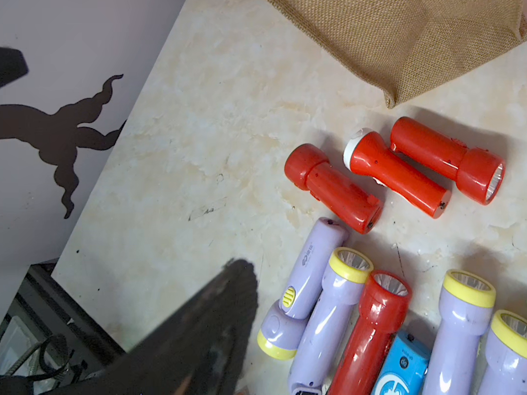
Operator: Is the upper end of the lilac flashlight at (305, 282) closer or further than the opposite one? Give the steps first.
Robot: Ends: upper (331, 219); lower (273, 357)
Axis, lower to upper (right, down, forward): [0.39, -0.90, -0.20]
Result: Closer.
